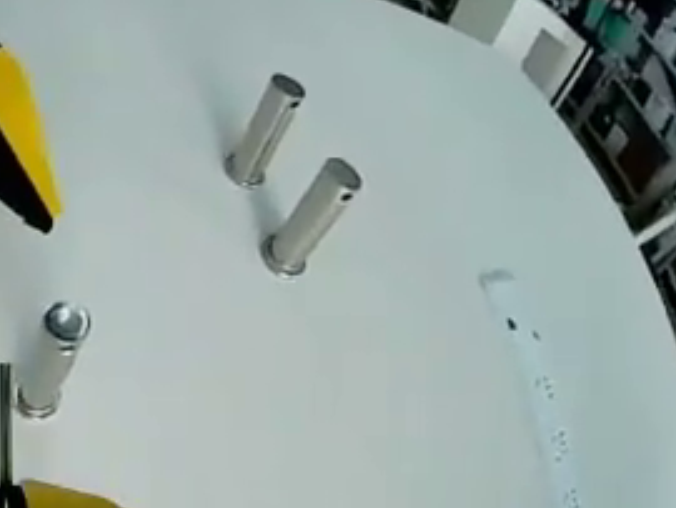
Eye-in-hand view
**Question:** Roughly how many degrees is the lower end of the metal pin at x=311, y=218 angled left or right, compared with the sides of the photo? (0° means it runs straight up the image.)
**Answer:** left by 37°

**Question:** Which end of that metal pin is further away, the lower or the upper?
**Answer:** lower

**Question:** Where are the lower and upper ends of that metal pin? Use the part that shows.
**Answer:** x=270, y=270 and x=349, y=165

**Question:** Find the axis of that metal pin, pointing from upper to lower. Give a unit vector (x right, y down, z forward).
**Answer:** x=-0.55, y=0.58, z=0.60

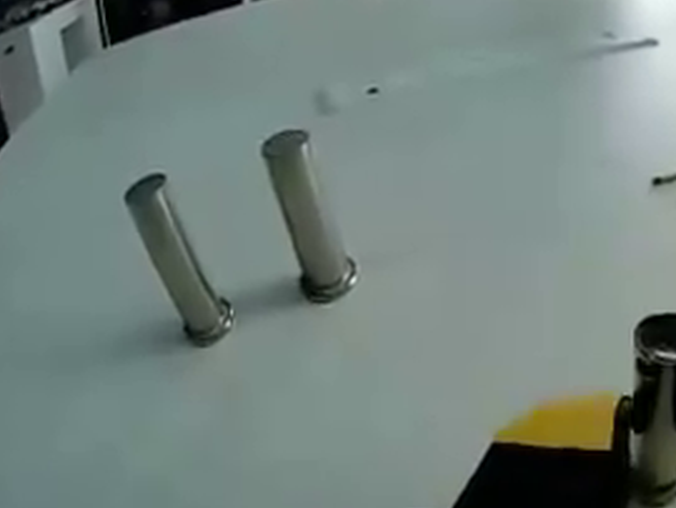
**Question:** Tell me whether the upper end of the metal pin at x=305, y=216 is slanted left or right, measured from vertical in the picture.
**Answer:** left

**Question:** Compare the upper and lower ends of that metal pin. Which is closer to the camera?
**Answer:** upper

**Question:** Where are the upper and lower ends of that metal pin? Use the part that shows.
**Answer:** x=279, y=132 and x=336, y=297

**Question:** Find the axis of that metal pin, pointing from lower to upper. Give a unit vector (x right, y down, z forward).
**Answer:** x=-0.28, y=-0.77, z=-0.58

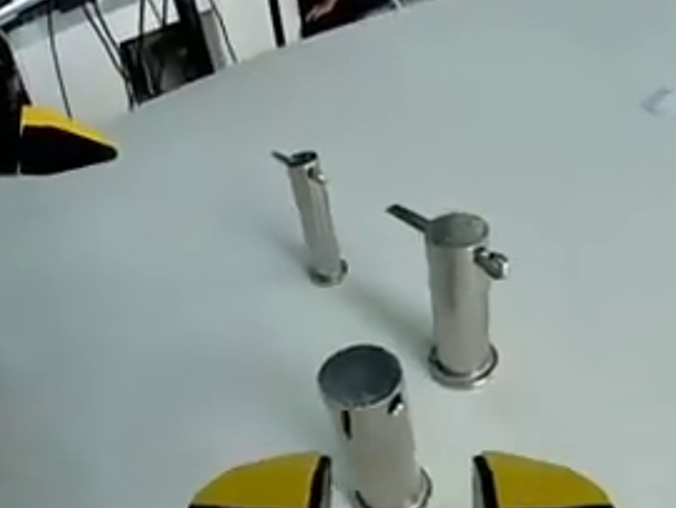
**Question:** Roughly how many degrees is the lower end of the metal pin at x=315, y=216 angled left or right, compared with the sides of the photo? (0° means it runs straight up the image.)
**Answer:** right by 12°

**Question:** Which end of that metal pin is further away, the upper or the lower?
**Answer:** lower

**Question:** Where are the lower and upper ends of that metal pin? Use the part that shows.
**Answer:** x=331, y=285 and x=300, y=147

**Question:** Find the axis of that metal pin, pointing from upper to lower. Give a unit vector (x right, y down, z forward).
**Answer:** x=0.16, y=0.79, z=0.59

